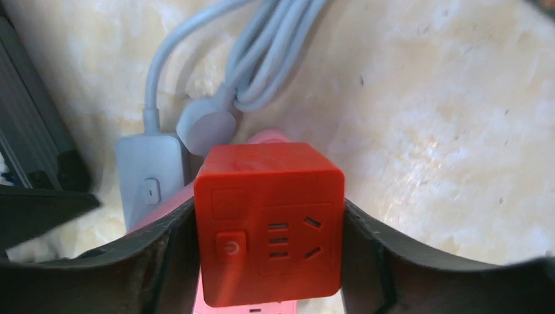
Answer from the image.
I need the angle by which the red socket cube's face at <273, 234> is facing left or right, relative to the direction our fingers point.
6 degrees right.
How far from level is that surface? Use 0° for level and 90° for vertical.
19 degrees.
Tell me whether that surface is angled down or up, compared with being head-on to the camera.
Down.
